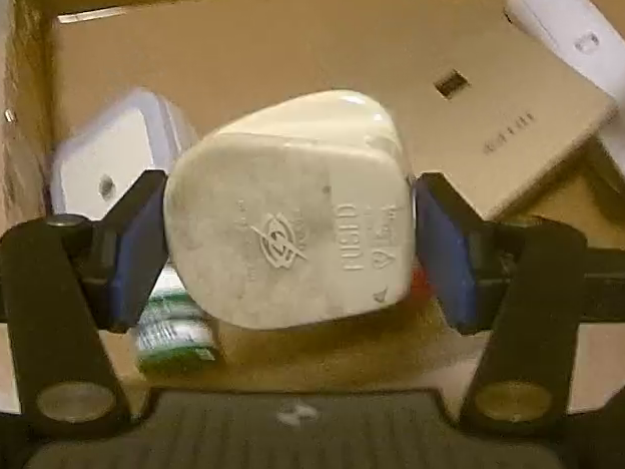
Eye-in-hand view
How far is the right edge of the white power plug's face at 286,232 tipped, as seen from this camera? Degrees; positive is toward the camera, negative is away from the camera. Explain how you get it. Normal (right, down, forward): (-0.12, 0.42, -0.90)
Result: 10
